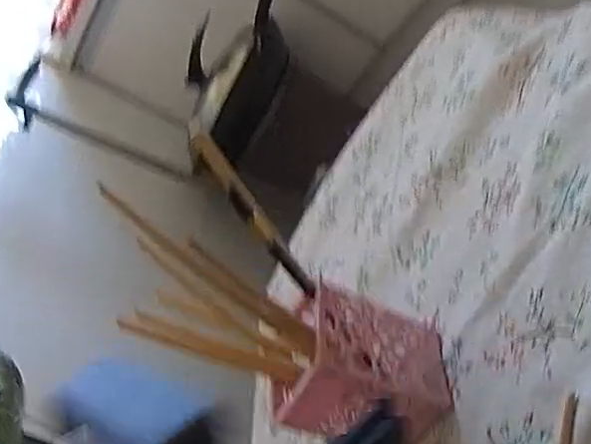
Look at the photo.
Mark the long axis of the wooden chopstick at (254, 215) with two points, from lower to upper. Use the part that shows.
(316, 296) and (197, 132)
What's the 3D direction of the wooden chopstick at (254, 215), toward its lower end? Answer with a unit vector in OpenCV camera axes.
(0.57, 0.72, 0.40)
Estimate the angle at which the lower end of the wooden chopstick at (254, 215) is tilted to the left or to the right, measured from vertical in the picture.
36 degrees right
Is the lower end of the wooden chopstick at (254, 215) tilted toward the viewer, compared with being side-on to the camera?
no
